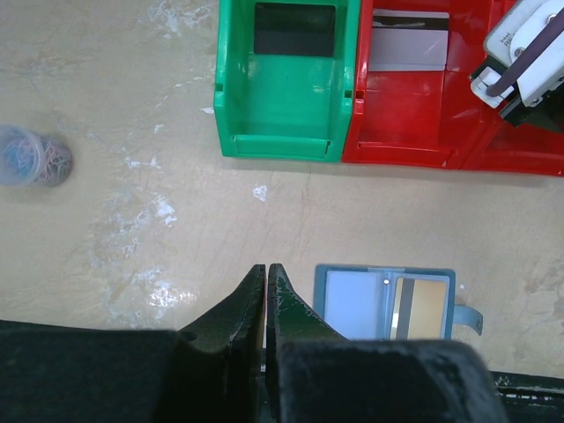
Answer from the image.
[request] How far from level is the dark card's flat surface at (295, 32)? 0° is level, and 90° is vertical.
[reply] 1 deg
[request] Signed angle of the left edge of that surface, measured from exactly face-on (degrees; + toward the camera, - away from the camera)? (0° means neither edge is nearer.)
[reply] 0
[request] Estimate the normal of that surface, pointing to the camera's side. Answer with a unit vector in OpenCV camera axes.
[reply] (-0.03, 0.10, -0.99)
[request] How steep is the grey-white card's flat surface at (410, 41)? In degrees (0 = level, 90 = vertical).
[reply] 2 deg
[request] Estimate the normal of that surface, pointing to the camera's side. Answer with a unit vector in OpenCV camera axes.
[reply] (-0.02, 0.12, -0.99)
